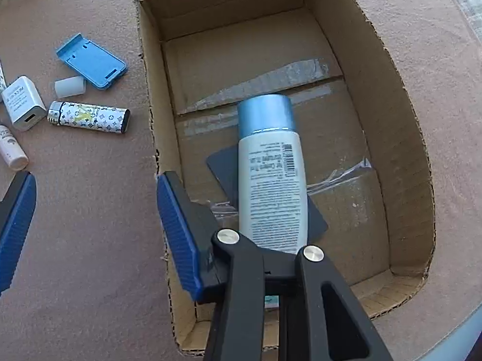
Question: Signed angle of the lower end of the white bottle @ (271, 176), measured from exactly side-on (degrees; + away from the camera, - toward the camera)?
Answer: -15

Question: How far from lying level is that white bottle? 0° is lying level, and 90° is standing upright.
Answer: 4 deg.

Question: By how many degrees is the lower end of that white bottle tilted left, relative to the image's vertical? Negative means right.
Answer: -6

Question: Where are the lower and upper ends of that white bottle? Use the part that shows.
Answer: (275, 257) and (258, 96)

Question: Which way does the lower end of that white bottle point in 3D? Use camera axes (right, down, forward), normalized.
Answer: (0.10, 0.96, -0.25)

